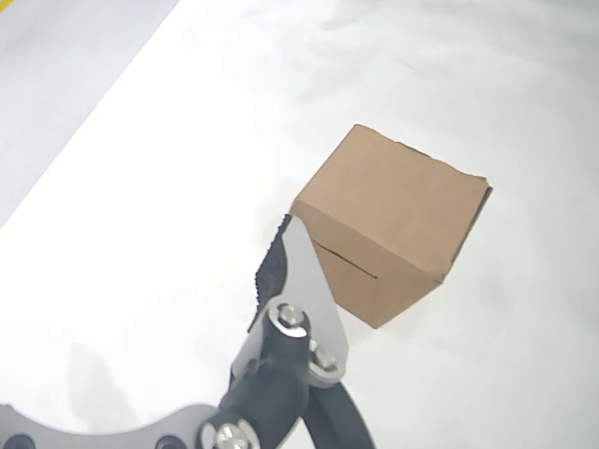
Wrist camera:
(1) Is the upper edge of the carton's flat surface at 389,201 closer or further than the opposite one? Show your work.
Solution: Normal (right, down, forward): [0.23, -0.51, -0.83]
Result: further
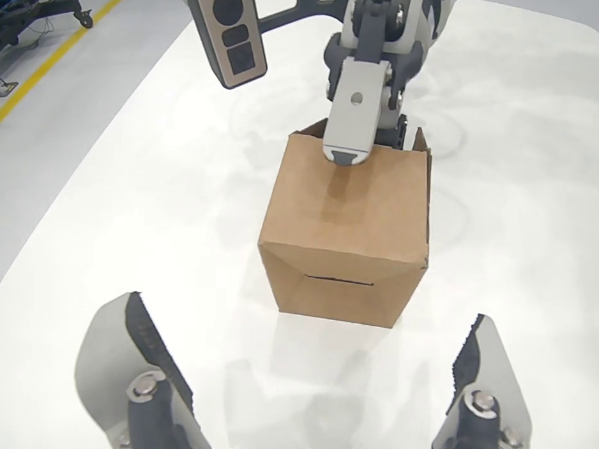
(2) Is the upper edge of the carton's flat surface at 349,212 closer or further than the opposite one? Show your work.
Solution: Normal (right, down, forward): [-0.05, -0.61, -0.79]
Result: further
